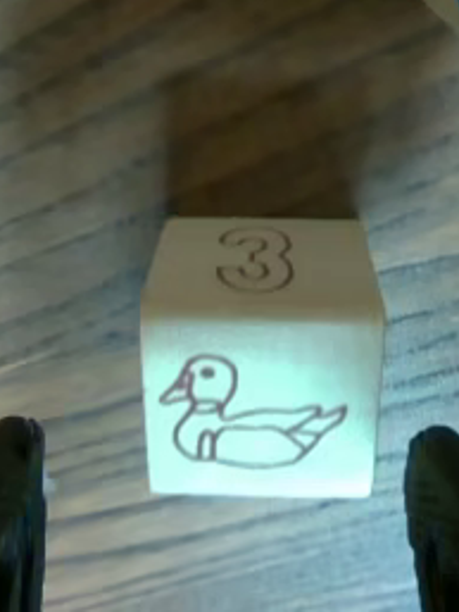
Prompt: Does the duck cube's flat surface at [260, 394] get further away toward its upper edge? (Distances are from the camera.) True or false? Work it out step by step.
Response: Normal (right, down, forward): x=-0.06, y=0.51, z=-0.86
Result: false

